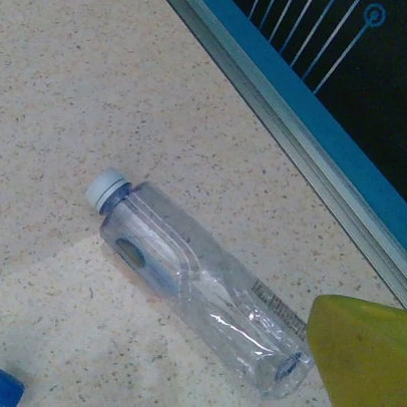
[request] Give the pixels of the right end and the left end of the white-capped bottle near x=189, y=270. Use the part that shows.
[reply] x=303, y=381 and x=95, y=179
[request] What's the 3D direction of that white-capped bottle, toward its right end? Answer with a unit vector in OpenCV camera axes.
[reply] (0.74, 0.67, -0.09)
